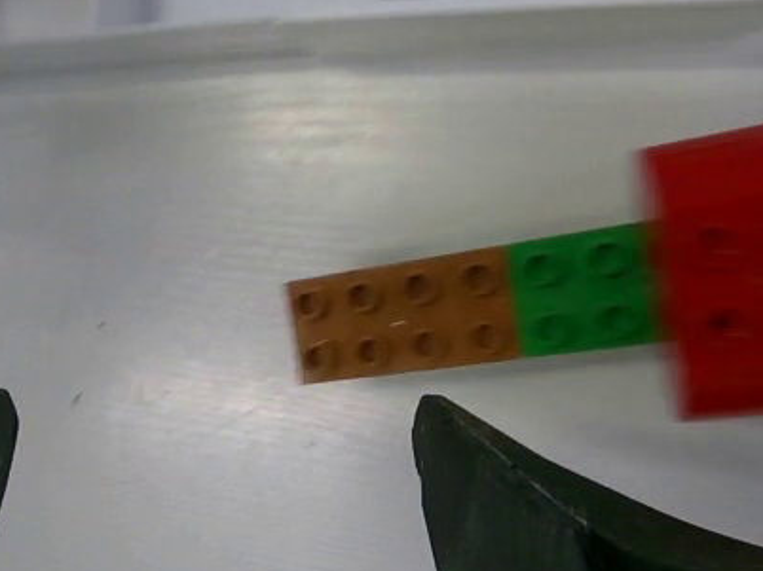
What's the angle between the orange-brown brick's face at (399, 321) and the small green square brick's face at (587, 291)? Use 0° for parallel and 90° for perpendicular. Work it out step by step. Normal (right, down, forward): x=-0.26, y=0.10, z=-0.96
Other normal: x=-0.18, y=0.14, z=-0.97
Result: 5 degrees
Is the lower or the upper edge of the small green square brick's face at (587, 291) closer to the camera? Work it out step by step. Normal (right, down, forward): x=-0.18, y=0.14, z=-0.97
Result: upper
